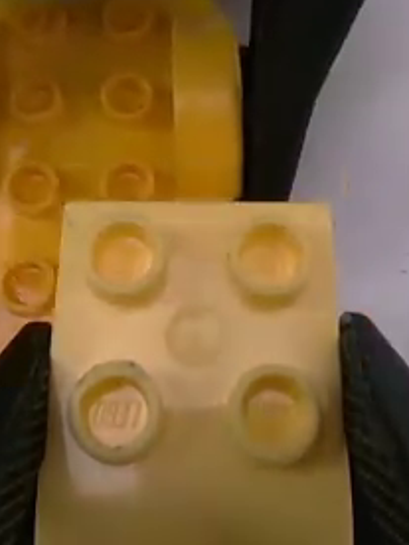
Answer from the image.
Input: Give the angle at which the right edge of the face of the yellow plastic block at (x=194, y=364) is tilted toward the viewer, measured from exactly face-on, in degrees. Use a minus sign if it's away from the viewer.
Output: 0
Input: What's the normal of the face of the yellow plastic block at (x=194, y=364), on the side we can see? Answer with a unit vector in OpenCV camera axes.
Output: (0.00, -0.21, -0.98)
